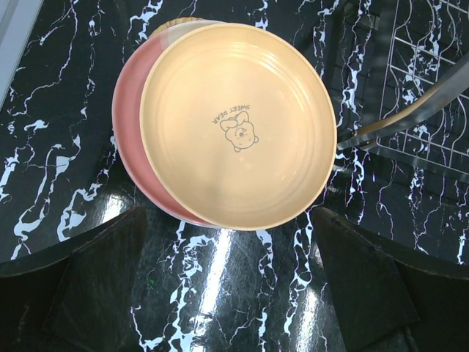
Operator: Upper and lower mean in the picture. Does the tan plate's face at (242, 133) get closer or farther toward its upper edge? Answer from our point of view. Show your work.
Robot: Normal (right, down, forward): [0.27, -0.10, -0.96]
Result: Farther
